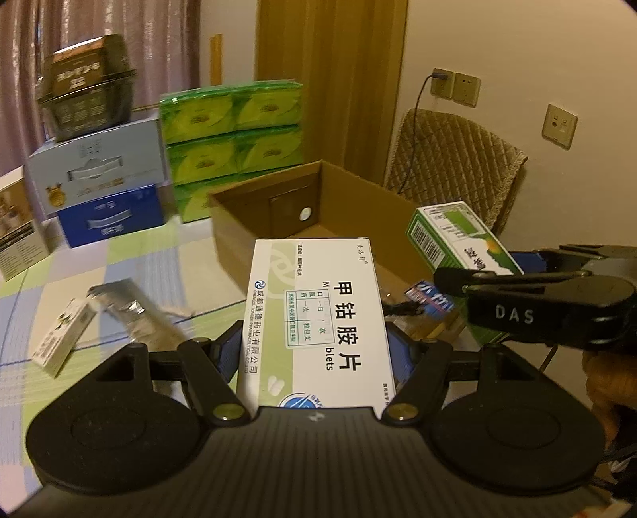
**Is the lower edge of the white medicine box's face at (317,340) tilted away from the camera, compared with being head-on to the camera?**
nope

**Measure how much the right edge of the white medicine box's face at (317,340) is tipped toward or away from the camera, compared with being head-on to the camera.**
1° away from the camera

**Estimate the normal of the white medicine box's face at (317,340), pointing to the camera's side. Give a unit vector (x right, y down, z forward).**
x=0.02, y=-0.67, z=-0.74

